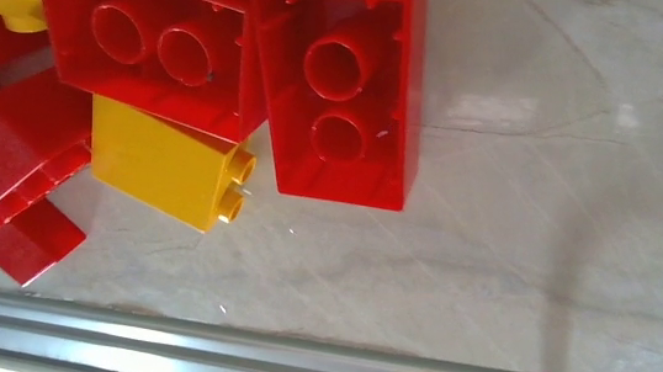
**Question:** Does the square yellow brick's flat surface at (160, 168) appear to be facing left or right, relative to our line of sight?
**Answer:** Left

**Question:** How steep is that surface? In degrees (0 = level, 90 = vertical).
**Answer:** 1 degree

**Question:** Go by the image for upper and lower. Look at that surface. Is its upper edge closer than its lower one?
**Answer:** Yes

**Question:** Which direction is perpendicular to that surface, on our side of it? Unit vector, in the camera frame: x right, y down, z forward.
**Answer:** x=-0.31, y=0.52, z=-0.80

